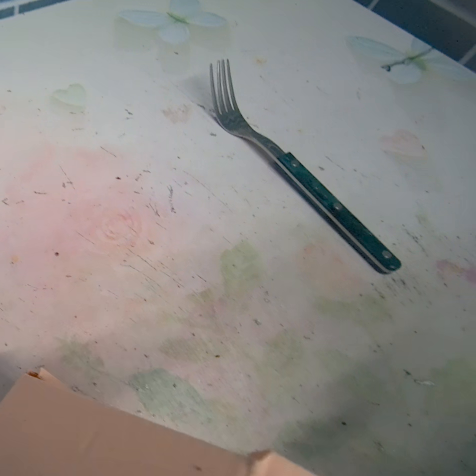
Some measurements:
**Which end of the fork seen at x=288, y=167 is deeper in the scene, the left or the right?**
the left end

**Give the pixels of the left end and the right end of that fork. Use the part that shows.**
x=196, y=80 and x=395, y=270

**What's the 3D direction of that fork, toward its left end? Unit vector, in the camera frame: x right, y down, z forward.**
x=-0.58, y=-0.76, z=0.30

